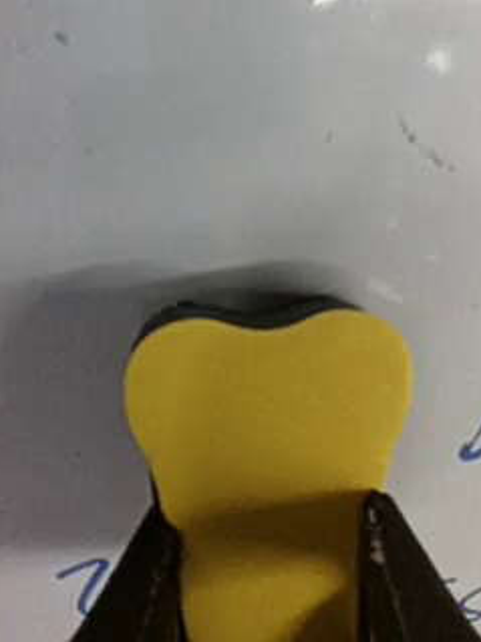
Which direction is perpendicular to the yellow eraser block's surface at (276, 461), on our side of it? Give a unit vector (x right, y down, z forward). (0.11, 0.03, -0.99)
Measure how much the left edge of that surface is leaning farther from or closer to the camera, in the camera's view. closer by 9 degrees
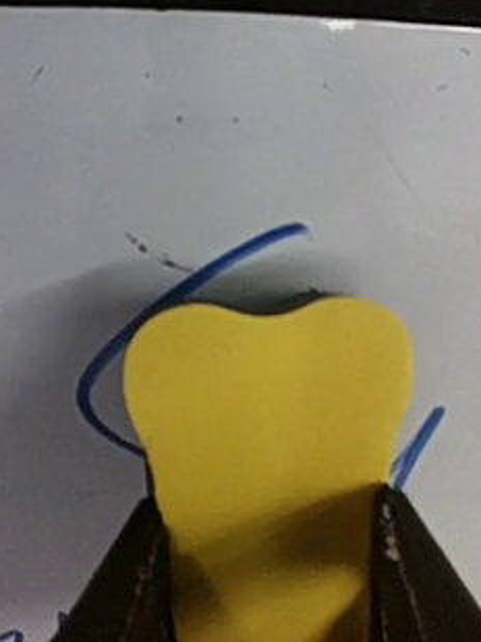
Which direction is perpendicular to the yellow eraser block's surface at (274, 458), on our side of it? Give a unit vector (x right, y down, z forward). (0.06, -0.05, -1.00)
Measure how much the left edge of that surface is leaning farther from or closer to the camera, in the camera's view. closer by 6 degrees
